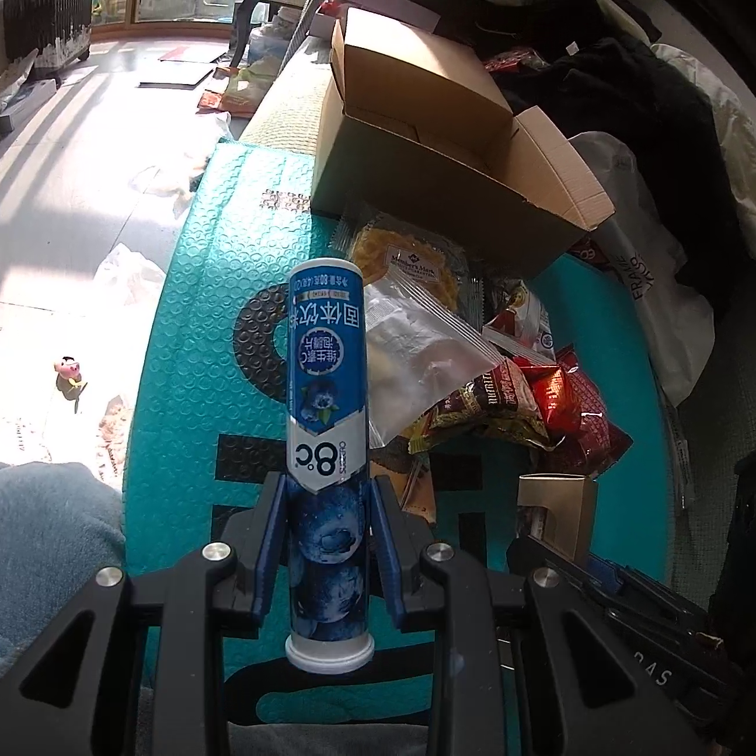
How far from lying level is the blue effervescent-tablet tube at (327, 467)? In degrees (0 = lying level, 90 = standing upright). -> 9 degrees
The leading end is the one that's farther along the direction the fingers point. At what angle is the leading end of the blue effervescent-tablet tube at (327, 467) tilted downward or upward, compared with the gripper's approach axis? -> upward by 66 degrees
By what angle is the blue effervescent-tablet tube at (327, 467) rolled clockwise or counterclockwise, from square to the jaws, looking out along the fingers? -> counterclockwise by 1 degree
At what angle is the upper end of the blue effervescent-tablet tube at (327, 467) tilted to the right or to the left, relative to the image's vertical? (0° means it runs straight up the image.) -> to the left by 1 degree
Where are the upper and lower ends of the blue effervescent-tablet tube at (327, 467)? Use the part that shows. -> (324, 258) and (329, 674)
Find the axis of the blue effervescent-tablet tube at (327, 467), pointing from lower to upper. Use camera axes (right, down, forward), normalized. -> [-0.04, -0.98, 0.19]
